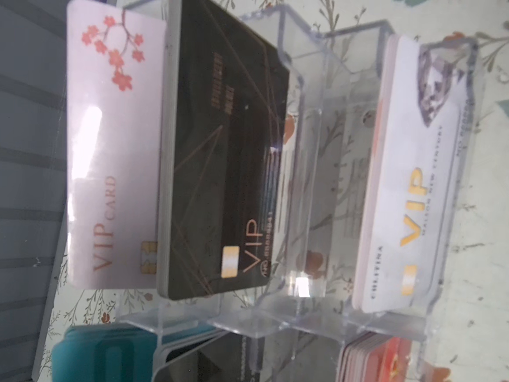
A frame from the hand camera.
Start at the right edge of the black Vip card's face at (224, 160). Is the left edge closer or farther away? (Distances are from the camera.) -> Closer
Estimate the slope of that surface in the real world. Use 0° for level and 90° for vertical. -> 72 degrees
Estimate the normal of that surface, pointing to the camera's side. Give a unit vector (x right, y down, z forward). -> [0.72, 0.01, -0.70]
